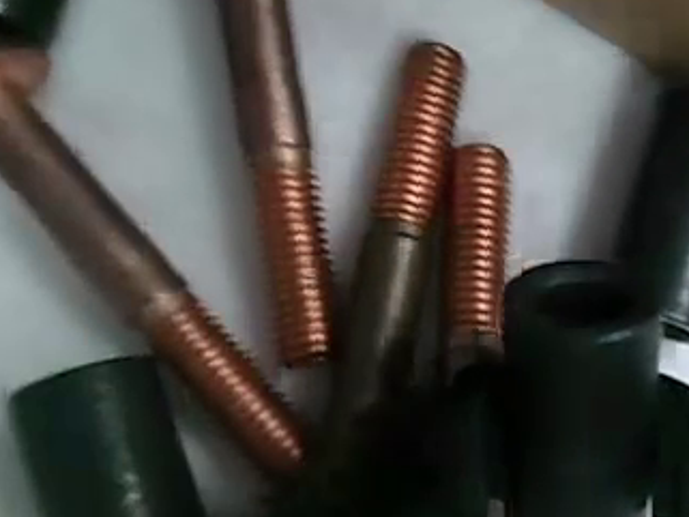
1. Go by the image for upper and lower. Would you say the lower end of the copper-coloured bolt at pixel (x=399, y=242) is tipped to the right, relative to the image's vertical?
no
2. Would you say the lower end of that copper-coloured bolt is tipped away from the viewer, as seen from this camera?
no
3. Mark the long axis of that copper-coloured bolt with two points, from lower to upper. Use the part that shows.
(x=357, y=443) and (x=440, y=44)
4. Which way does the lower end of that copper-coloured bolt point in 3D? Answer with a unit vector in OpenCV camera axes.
(-0.21, 0.95, -0.24)
